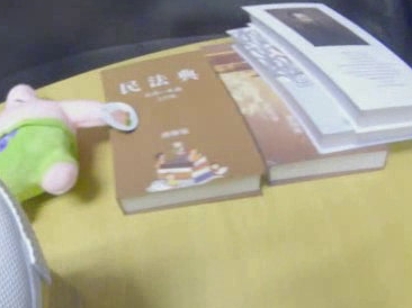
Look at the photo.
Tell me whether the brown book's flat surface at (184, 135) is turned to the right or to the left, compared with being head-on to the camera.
To the left.
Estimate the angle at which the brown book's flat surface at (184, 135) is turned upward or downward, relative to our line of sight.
Upward by 43 degrees.
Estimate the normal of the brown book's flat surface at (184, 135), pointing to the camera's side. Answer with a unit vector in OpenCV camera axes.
(-0.10, -0.64, -0.76)
